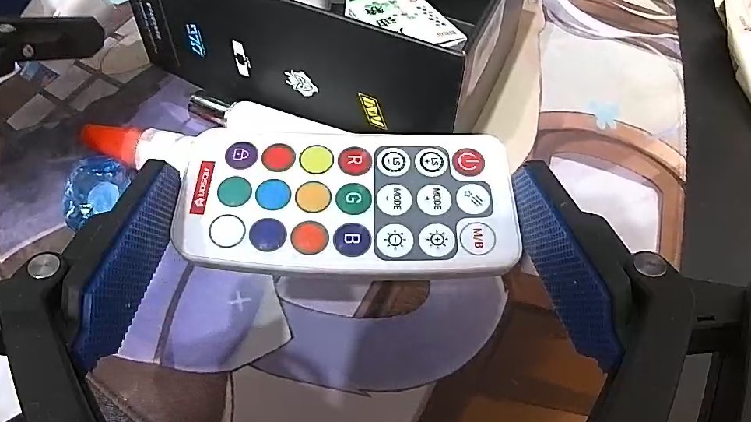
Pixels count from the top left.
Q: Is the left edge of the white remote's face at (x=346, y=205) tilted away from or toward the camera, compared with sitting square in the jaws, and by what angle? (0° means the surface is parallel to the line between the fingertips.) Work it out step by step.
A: Normal (right, down, forward): [0.05, -0.44, -0.90]
Line between the fingertips: [1.00, -0.01, 0.06]
Result: 0°
